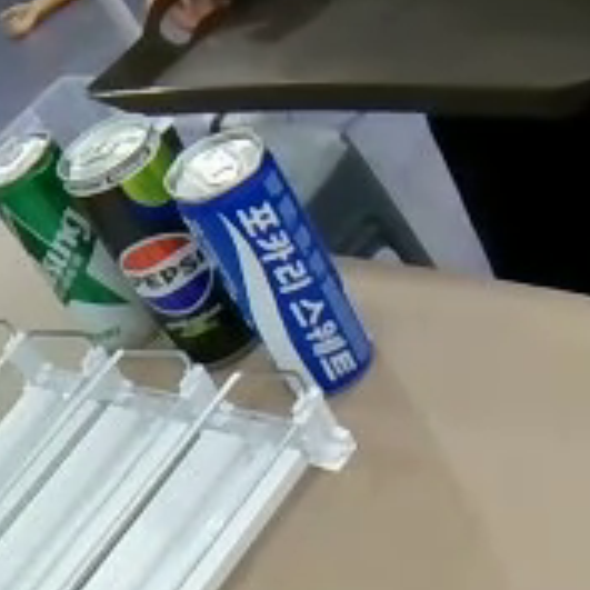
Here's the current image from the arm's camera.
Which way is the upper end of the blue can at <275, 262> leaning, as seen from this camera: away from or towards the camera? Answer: Towards the camera
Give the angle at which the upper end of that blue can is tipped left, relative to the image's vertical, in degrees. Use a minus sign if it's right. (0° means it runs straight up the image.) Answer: 29
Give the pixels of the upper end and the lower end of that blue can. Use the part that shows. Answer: <203, 138> and <342, 388>
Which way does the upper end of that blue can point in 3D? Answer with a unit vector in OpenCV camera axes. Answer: x=-0.42, y=-0.78, z=-0.47
